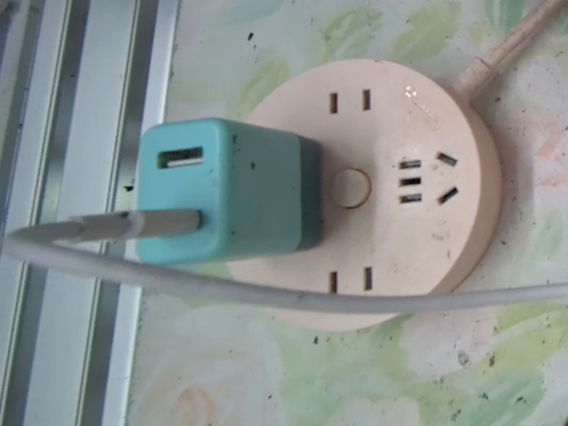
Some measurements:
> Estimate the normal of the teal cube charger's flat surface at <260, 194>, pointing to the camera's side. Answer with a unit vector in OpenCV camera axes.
[0.80, -0.05, -0.60]
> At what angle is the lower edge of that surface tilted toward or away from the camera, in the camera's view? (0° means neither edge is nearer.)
6° toward
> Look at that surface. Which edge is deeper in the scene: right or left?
right
